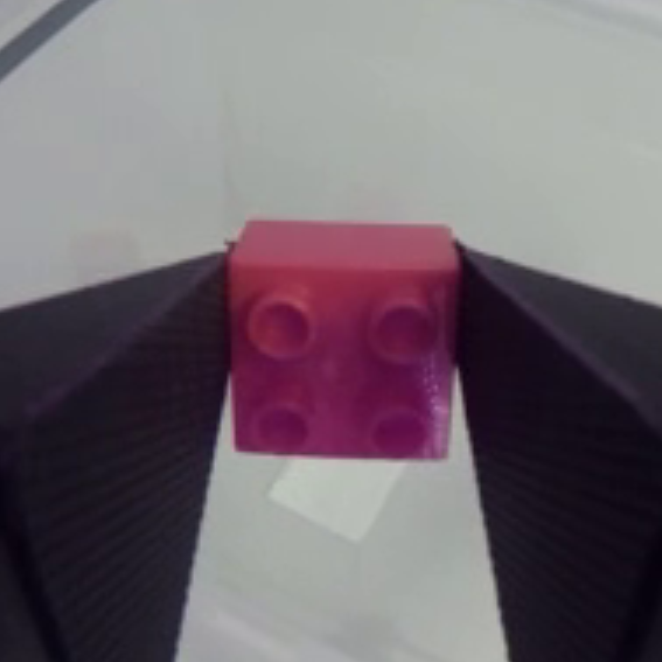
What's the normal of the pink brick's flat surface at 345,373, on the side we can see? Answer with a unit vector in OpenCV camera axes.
[-0.04, 0.43, -0.90]
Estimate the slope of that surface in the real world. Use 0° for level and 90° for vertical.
55 degrees
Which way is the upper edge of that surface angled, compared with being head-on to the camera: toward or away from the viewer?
toward
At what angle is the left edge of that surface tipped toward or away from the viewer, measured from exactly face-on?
2 degrees away
